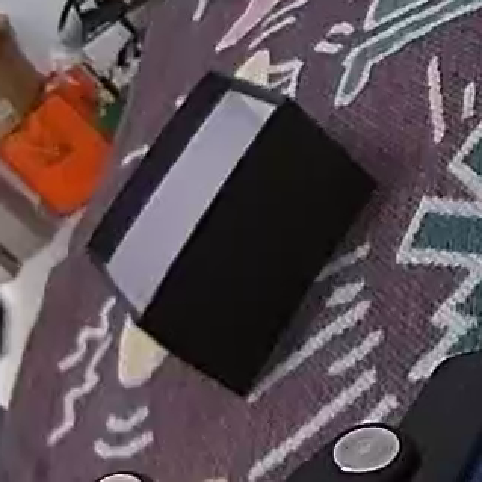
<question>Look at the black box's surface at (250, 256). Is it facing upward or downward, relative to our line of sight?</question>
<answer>down</answer>
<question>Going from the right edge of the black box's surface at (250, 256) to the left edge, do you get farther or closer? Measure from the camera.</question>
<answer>closer</answer>
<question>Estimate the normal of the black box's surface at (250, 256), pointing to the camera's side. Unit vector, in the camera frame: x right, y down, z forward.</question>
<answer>[0.38, 0.24, -0.89]</answer>
